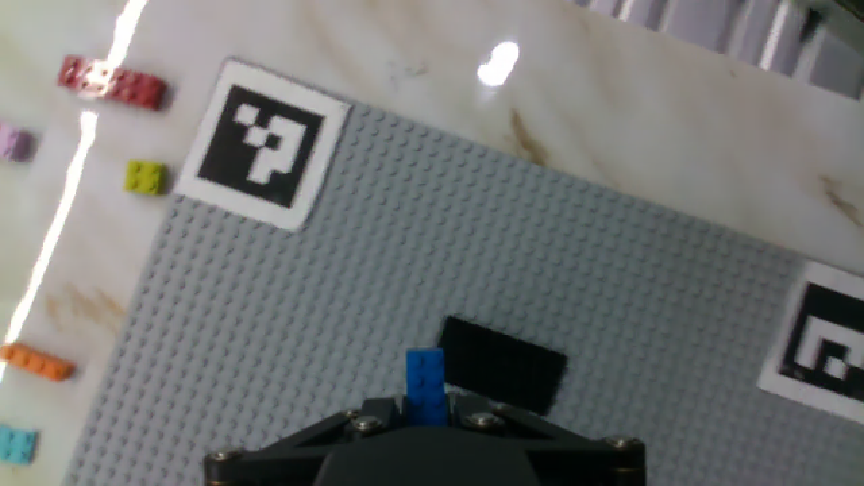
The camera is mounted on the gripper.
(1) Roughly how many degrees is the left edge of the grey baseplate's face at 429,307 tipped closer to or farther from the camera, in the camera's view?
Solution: Closer by 2 degrees
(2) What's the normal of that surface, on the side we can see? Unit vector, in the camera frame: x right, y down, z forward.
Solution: (0.03, -0.05, -1.00)
